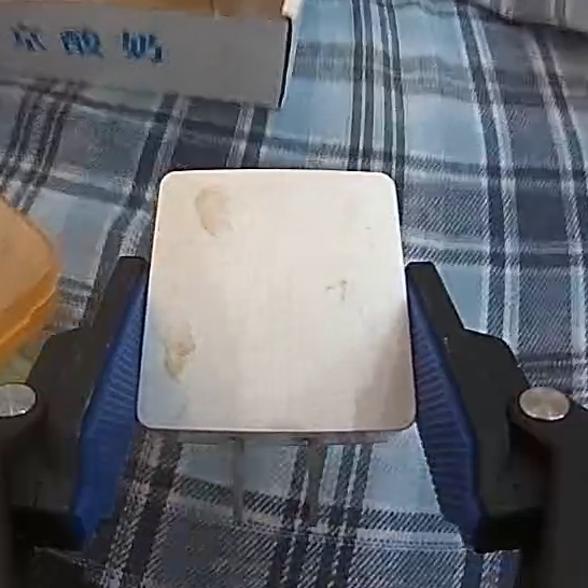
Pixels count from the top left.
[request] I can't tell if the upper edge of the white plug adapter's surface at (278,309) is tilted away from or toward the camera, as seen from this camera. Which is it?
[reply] Away.
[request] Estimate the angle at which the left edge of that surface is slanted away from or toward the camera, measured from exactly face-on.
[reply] 0 deg.
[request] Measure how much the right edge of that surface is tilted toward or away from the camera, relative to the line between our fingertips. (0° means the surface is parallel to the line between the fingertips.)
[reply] 1 deg toward.
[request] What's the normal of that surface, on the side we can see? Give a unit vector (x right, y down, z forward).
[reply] x=0.02, y=-0.31, z=-0.95
